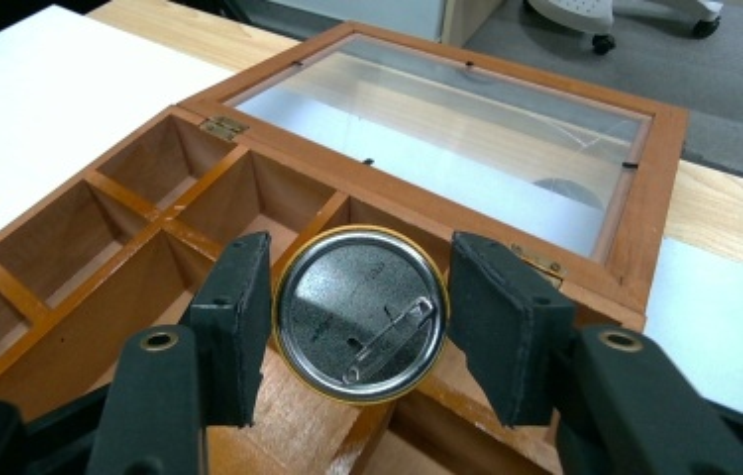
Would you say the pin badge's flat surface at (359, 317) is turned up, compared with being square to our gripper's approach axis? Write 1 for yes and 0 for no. 1
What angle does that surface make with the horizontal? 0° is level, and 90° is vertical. 27°
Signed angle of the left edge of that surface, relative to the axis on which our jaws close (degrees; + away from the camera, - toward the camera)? 6
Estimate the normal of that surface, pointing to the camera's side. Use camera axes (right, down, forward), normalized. [0.01, -0.16, -0.99]
